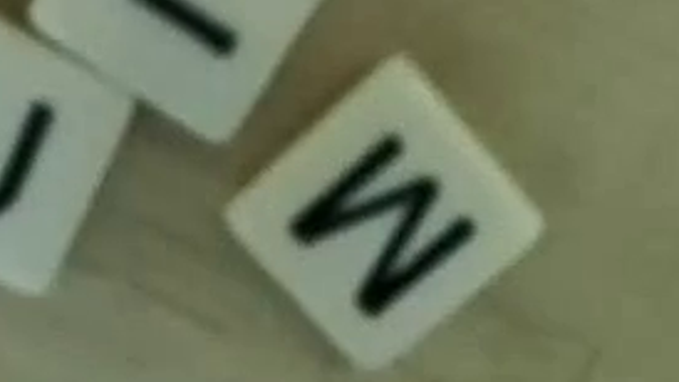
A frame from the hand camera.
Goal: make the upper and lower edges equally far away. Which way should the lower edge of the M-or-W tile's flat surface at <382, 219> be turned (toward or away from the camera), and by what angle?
Turn it 14 deg toward the camera

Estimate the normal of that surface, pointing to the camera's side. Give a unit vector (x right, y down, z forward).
[0.01, 0.23, -0.97]

